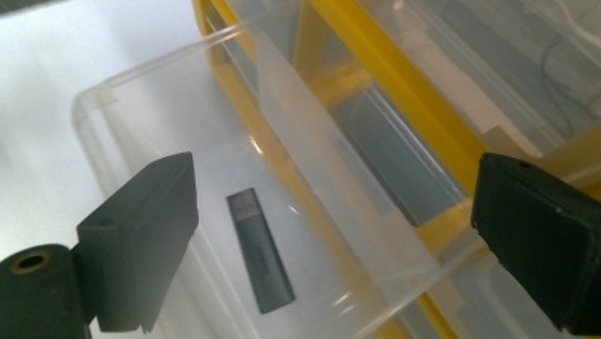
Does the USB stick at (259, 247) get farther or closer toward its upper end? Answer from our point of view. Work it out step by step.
Ends: upper (239, 192); lower (281, 307)
Axis, lower to upper (right, down, forward): (-0.39, -0.87, 0.29)
Result: Farther.

